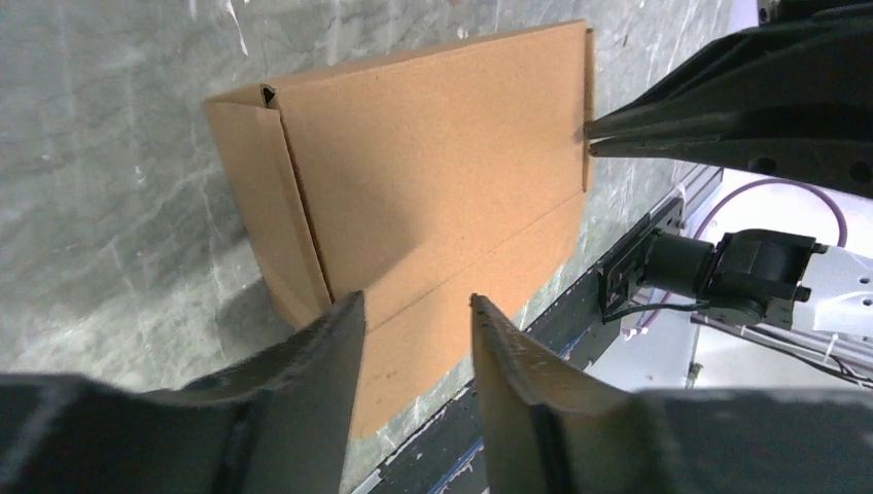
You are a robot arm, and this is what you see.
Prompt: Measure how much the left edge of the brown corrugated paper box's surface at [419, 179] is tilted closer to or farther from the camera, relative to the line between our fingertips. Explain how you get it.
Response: Normal (right, down, forward): x=0.71, y=0.25, z=-0.66
Line between the fingertips: x=1.00, y=0.01, z=0.00
Result: 45° closer

